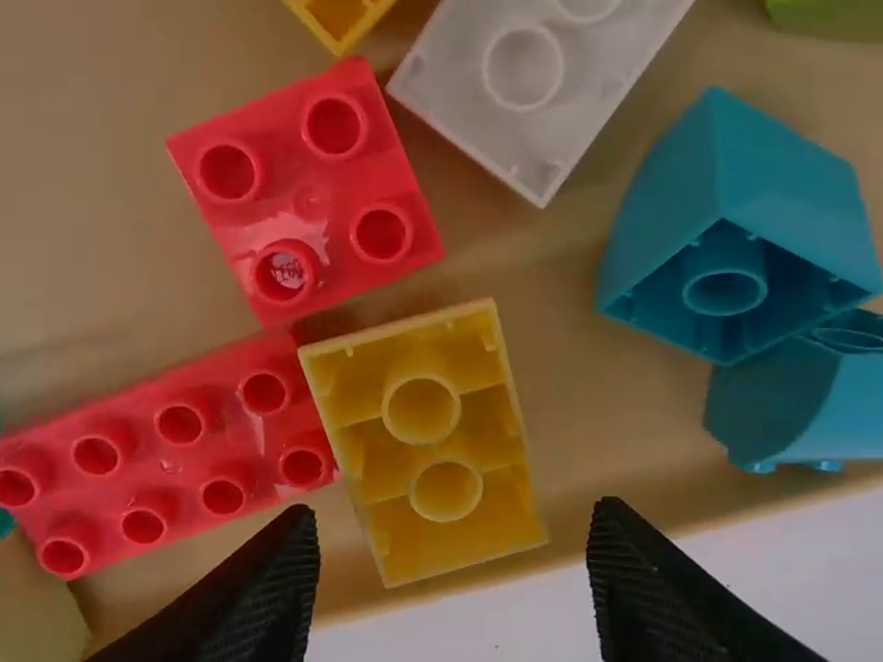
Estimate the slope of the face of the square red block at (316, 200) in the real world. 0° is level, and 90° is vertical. 1°.
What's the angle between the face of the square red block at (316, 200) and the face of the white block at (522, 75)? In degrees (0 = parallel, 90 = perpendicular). 1°.
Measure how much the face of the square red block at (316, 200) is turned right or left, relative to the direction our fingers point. Right by 6°.
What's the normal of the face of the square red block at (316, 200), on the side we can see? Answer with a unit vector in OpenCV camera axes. (0.08, 0.28, -0.96)
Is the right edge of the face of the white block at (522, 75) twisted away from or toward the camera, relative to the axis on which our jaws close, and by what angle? Away by 6°.
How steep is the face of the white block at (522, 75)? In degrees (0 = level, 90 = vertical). 2°.
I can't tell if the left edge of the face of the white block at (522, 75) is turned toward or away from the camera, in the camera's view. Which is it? Toward.
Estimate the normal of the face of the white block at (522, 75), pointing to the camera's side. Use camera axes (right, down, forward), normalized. (0.09, 0.29, -0.95)
